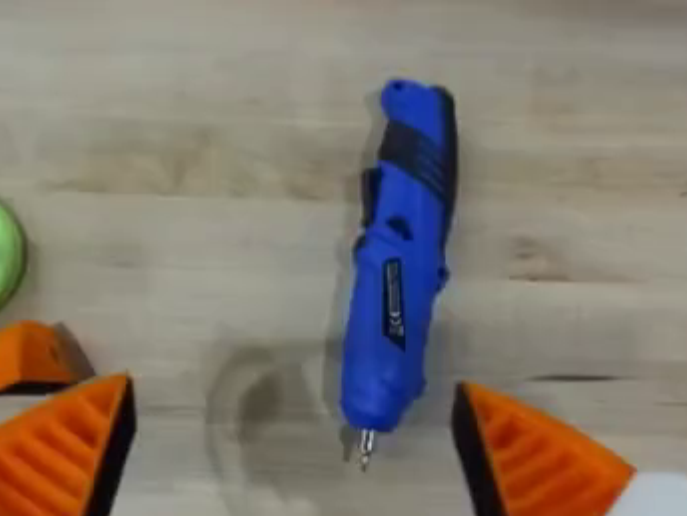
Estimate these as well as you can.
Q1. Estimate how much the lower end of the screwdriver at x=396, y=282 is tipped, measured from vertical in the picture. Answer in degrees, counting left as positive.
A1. 11

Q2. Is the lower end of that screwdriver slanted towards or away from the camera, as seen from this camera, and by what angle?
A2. 13 deg towards the camera.

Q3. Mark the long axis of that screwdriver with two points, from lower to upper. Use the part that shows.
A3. x=361, y=470 and x=433, y=82

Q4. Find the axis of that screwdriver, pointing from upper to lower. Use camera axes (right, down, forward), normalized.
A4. (-0.18, 0.95, -0.24)

